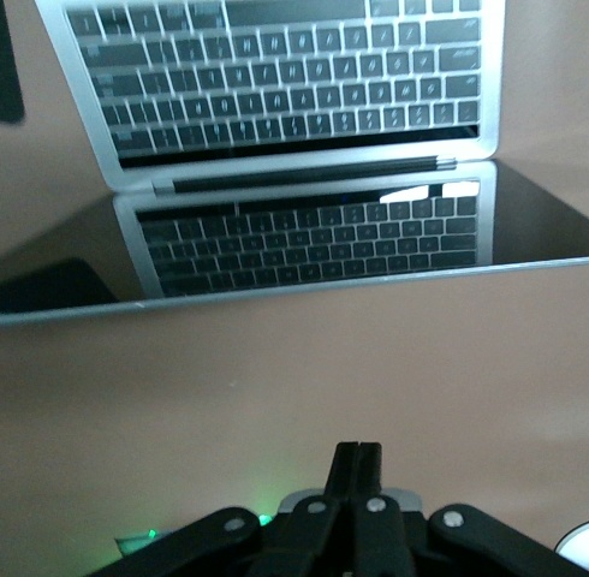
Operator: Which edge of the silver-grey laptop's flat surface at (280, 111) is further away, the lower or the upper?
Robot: lower
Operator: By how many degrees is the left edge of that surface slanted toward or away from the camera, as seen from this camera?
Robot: 5 deg away
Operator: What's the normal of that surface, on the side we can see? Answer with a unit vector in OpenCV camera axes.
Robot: [-0.06, 0.48, -0.87]
